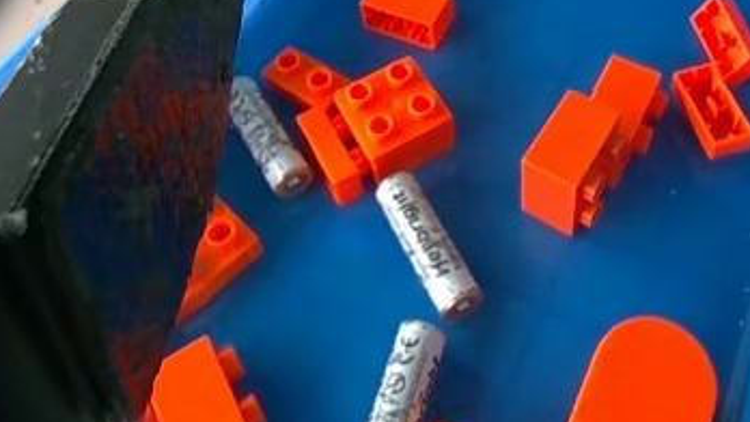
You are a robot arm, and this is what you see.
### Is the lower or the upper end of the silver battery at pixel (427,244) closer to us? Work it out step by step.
Ends: upper (388,176); lower (468,315)
Axis, lower to upper (right, down, forward): [-0.44, -0.77, 0.47]
Result: The lower end

